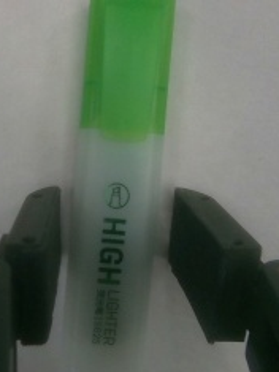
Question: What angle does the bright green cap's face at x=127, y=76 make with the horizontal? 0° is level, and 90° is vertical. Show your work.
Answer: Normal (right, down, forward): x=0.15, y=0.12, z=-0.98
Up: x=0.16, y=0.10, z=-0.98
Result: 1°

